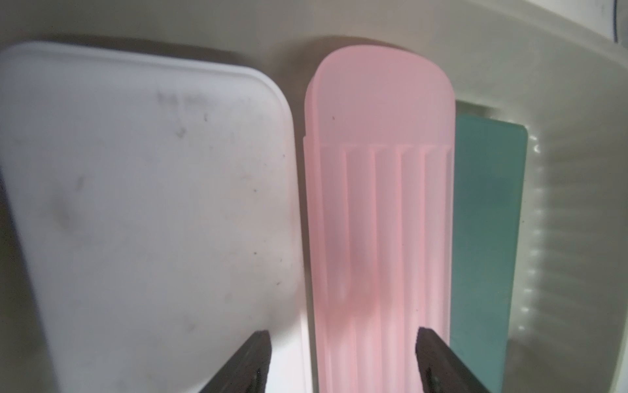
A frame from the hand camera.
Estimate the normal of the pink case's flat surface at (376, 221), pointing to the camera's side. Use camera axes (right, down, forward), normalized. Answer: x=0.30, y=0.10, z=-0.95
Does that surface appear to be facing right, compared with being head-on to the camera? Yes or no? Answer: Yes.
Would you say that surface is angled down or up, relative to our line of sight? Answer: Down.
